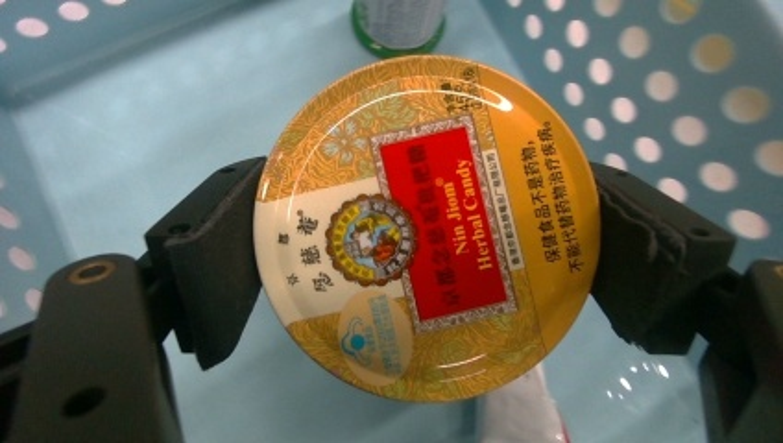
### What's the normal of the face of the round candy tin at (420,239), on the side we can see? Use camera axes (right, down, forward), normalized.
(-0.01, -0.03, -1.00)

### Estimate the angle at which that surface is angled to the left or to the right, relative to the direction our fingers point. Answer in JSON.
{"direction": "left", "degrees": 1}

